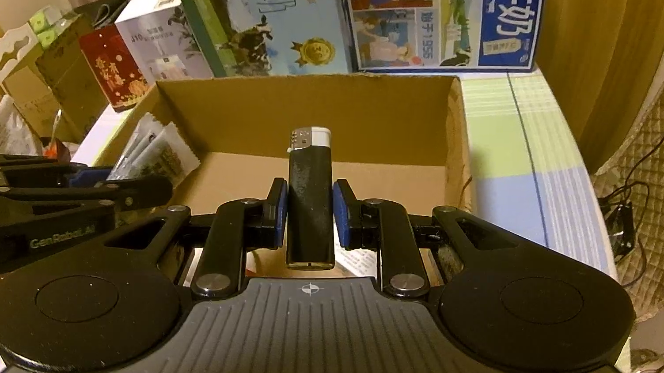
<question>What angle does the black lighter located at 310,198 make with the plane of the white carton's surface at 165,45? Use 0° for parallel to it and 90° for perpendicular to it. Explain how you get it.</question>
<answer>Ends: upper 310,126; lower 310,269
Axis, lower to upper (right, down, forward): [-0.04, -0.85, 0.52]
Other normal: [-0.08, 0.84, -0.54]
Result: 83 deg</answer>
